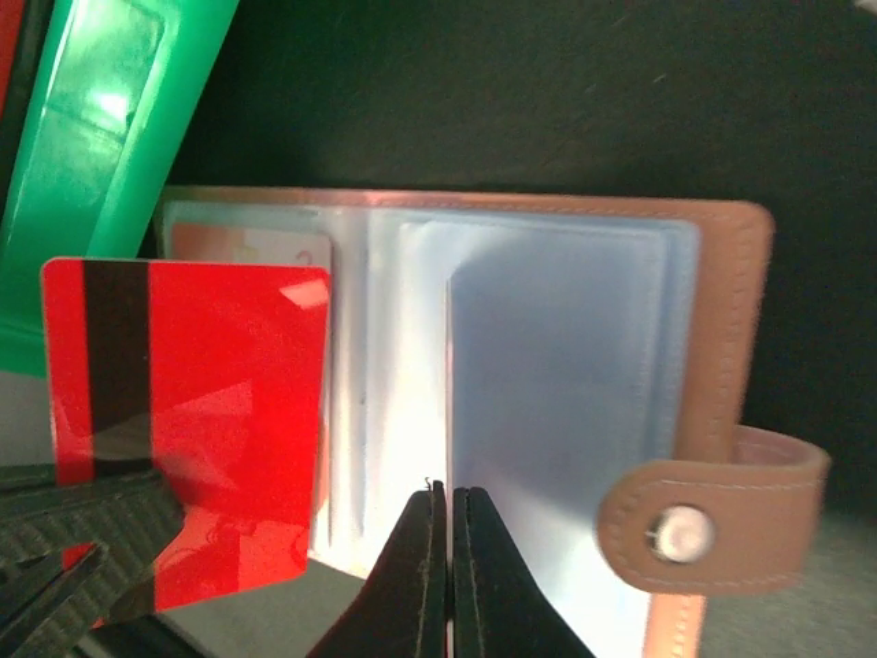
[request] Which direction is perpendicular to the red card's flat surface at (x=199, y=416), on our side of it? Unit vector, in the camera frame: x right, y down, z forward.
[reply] [0.39, 0.27, -0.88]
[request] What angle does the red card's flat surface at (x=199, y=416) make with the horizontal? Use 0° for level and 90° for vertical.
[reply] 50°
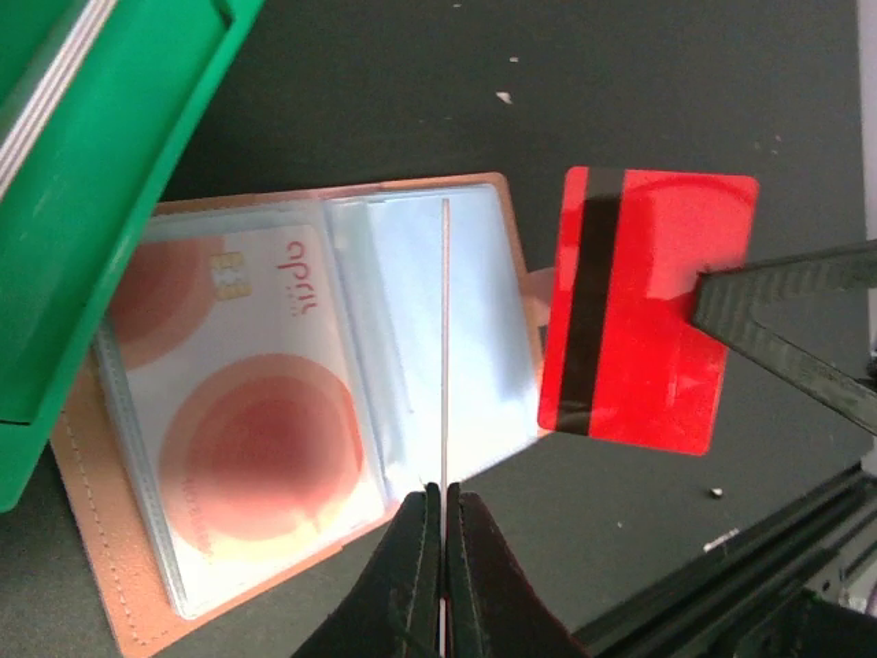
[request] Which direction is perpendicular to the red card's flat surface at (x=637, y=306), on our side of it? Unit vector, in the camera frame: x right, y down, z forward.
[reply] [-0.25, 0.14, -0.96]
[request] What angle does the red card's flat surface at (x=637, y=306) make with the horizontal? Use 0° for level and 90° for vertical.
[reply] 54°
